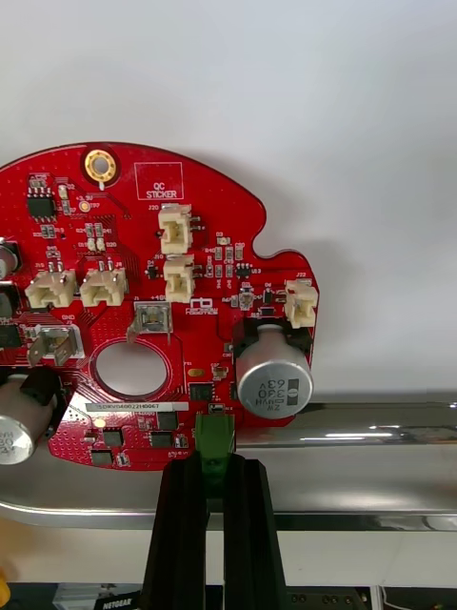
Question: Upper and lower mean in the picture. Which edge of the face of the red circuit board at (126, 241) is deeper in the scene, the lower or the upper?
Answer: Lower.

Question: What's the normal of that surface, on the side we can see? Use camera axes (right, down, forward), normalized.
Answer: [0.04, 0.46, -0.89]

